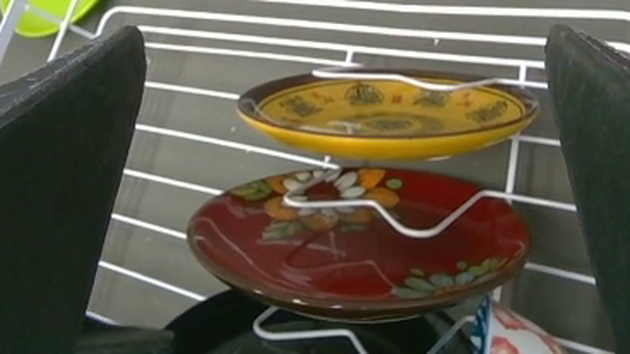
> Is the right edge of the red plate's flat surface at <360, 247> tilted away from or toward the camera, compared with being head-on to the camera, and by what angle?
Away from the camera by 4°
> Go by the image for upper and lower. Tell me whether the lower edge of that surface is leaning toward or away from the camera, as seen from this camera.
Toward the camera
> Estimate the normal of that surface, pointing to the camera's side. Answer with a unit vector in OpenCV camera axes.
[0.02, -0.94, -0.35]
